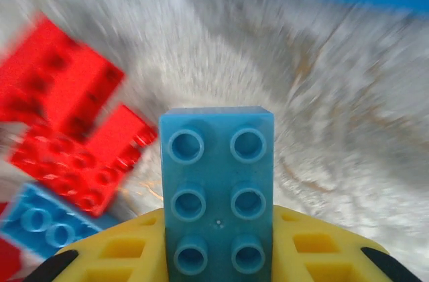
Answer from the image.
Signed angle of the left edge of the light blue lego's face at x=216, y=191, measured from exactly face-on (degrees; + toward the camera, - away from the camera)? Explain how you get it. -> Normal (right, down, forward): (0.02, 0.16, -0.99)
Result: 2
